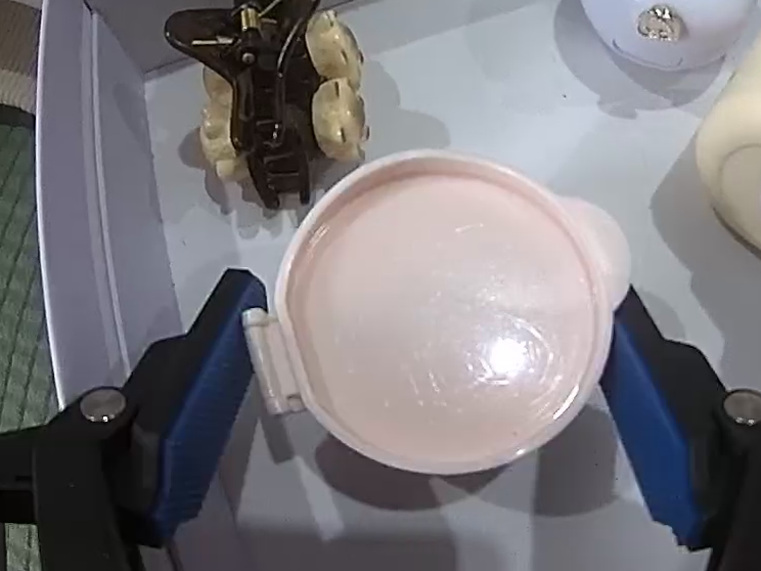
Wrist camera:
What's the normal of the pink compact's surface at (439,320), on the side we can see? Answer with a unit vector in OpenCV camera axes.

[-0.06, -0.23, -0.97]

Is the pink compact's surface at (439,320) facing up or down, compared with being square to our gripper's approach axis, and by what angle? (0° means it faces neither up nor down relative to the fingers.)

44° up

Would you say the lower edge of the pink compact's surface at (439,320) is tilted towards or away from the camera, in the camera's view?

towards the camera

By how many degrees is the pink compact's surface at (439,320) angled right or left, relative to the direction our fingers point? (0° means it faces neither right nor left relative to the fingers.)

0°

